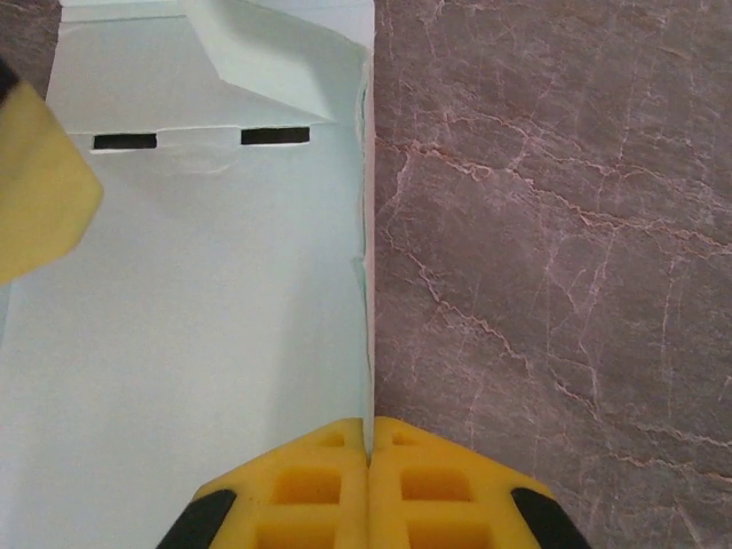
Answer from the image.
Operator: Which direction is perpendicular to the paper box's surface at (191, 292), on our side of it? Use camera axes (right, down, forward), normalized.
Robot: x=0.05, y=-0.20, z=-0.98
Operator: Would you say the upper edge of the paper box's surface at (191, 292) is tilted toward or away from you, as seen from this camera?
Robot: Away.
